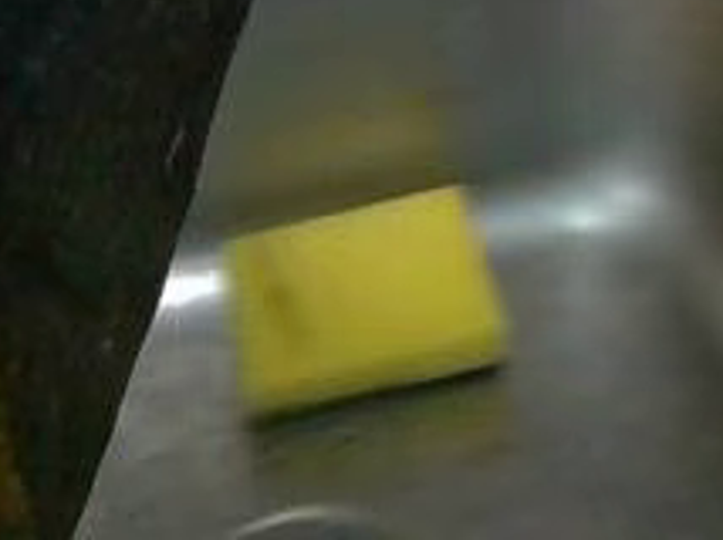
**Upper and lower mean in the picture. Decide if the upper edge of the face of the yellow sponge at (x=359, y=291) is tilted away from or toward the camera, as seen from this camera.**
away

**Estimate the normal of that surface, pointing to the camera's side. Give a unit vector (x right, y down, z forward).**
(-0.06, -0.53, -0.84)

